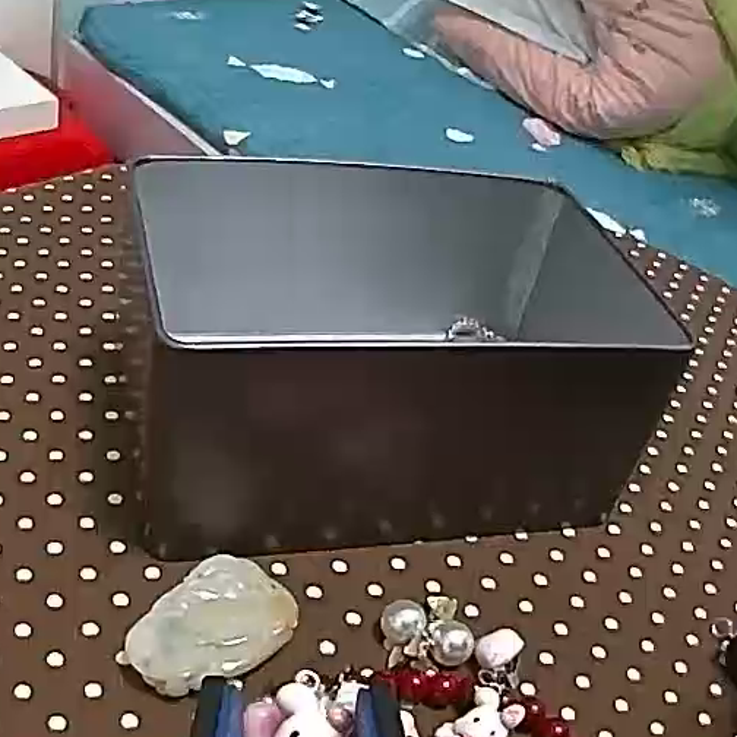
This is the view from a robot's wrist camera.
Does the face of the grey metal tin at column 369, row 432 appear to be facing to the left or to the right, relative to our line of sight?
Right.

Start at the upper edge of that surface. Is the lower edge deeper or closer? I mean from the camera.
Deeper.

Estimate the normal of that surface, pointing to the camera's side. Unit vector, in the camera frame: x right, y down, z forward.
(0.28, 0.62, -0.73)

